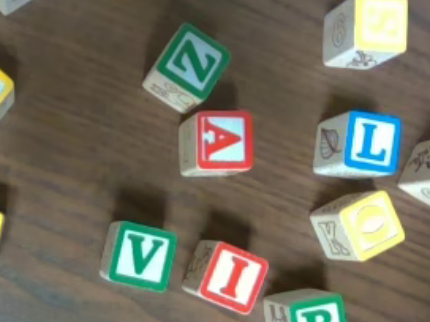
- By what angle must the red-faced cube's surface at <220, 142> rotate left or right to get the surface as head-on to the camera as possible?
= Turn it left by 21°.
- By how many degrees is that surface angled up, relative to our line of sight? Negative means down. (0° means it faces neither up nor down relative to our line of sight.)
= 10
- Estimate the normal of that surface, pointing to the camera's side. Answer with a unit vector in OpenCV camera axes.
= x=0.34, y=-0.13, z=-0.93
